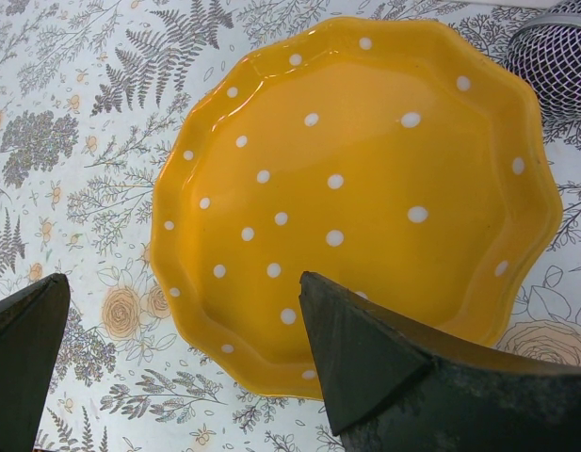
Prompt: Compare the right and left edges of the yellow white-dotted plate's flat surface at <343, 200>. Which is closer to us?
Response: The right edge

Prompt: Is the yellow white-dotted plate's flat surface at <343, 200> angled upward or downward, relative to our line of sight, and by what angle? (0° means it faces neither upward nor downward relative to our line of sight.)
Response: 17 deg upward

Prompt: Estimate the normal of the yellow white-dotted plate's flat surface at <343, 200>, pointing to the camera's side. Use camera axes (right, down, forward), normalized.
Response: (-0.40, -0.24, -0.89)

